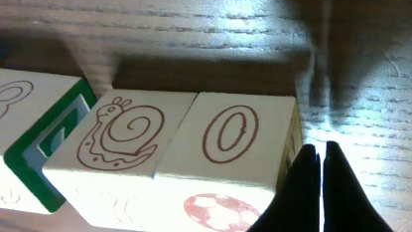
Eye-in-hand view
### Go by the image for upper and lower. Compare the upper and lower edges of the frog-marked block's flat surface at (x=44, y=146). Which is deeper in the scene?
The lower edge.

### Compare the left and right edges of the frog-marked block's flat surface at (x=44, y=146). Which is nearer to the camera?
The left edge.

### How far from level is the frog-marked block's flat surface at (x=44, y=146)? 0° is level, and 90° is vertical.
86°.

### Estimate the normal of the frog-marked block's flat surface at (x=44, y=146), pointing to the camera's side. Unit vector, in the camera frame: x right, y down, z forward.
[0.87, 0.12, -0.47]

